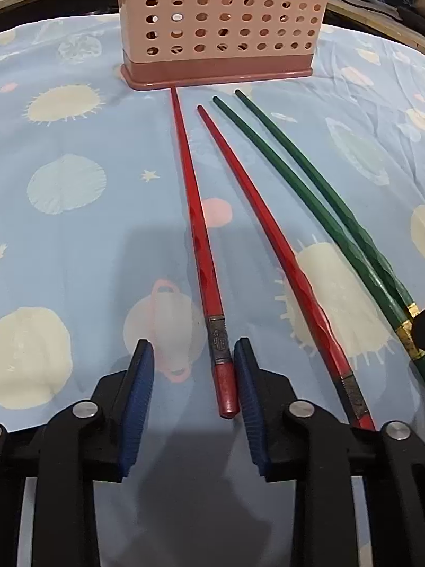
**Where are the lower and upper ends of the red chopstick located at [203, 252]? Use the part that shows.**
[231, 418] and [172, 87]

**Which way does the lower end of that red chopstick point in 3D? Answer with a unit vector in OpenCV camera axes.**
[0.16, 0.87, -0.48]

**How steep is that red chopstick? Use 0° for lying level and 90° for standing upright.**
1 degree

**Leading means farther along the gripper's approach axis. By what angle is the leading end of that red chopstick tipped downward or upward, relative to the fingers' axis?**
up by 42 degrees

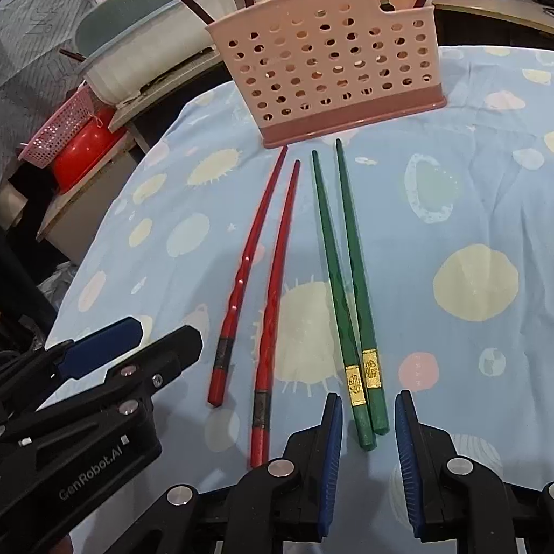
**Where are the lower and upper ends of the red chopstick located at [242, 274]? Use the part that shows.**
[213, 406] and [286, 145]

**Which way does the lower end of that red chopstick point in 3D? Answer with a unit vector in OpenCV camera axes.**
[-0.17, 0.81, -0.57]

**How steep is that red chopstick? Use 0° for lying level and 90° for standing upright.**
1 degree

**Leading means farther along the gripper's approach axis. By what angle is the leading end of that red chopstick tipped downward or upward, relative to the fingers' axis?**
up by 46 degrees

